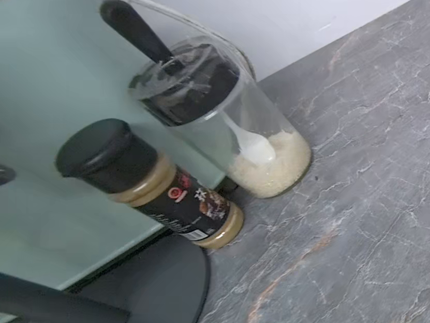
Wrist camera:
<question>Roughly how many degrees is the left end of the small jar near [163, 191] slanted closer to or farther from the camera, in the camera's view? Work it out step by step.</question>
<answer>Ends: left [77, 132]; right [233, 239]
Axis, right to left (right, down, forward): [-0.61, -0.62, -0.49]
Result: Closer by 29°.</answer>
